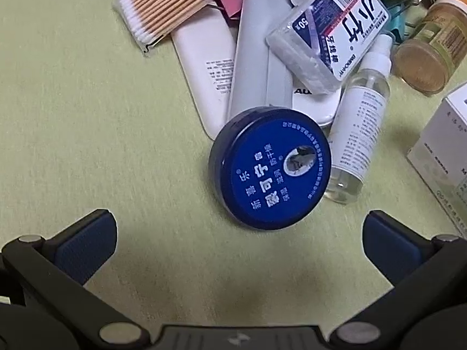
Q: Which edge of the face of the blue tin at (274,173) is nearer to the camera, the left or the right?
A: left
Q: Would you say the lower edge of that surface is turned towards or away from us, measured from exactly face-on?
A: away
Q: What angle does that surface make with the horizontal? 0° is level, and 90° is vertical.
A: 47°
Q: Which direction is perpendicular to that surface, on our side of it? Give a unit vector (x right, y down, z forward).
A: (0.35, 0.24, -0.90)
